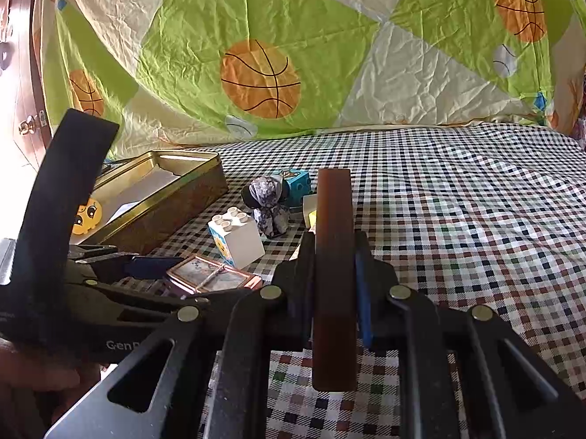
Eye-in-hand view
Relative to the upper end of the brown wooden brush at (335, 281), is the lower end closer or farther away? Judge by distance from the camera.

Closer.

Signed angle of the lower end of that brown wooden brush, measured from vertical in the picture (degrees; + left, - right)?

1

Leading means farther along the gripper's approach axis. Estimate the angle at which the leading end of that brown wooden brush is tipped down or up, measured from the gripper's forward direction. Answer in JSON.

{"direction": "up", "degrees": 38}

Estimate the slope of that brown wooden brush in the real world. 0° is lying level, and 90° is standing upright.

29 degrees.

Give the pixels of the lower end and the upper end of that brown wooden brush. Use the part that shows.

(333, 391) and (336, 168)

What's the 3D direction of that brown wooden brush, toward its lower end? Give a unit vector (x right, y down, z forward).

(-0.09, 0.89, -0.44)

